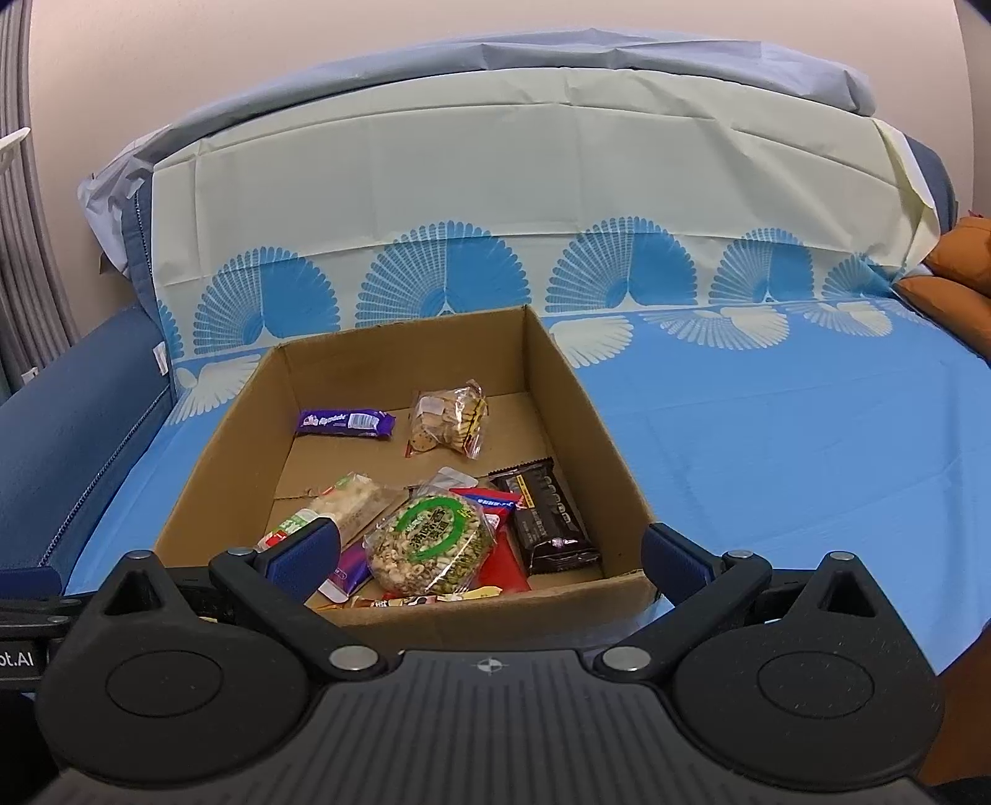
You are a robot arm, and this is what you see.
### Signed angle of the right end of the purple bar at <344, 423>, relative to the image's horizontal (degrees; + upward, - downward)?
-3

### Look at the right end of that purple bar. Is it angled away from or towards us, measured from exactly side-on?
Towards us.

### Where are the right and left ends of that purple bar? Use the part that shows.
<394, 426> and <295, 421>

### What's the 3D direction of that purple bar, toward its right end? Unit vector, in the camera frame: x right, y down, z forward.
(0.98, 0.03, -0.17)

